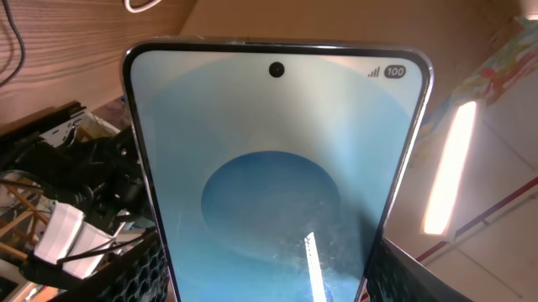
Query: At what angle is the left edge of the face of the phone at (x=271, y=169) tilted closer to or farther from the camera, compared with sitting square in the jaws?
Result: 0 degrees
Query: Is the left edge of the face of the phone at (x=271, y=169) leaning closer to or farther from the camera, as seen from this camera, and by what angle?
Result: 0 degrees
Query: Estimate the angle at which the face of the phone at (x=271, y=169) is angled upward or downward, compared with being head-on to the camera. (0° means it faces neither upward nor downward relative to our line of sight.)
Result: 31 degrees down
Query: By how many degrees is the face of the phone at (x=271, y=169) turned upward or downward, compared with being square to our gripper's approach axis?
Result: 1 degree down
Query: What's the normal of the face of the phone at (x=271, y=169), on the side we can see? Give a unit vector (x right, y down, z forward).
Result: (-0.01, 0.45, -0.89)
